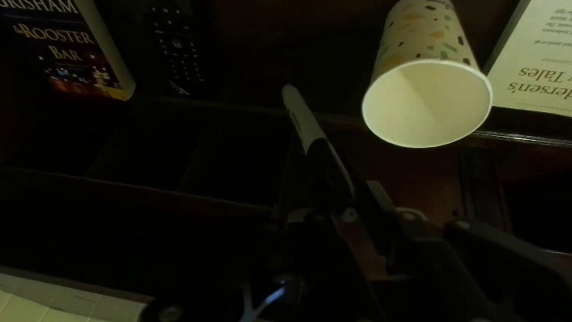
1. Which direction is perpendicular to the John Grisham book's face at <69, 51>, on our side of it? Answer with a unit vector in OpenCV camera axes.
(-0.17, 0.79, -0.59)
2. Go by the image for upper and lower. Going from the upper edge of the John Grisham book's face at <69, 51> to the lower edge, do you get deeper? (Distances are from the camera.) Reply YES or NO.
YES
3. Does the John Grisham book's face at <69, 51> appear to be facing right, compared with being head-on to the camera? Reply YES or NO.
NO
